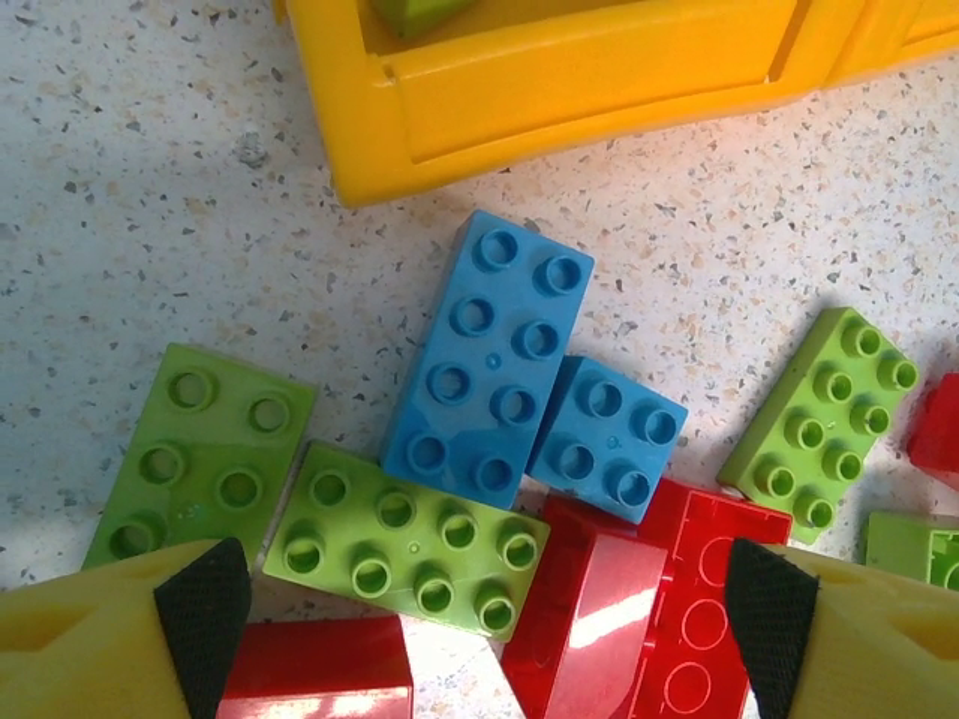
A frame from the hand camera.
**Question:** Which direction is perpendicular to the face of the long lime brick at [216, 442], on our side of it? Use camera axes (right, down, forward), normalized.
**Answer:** x=0.24, y=0.02, z=-0.97

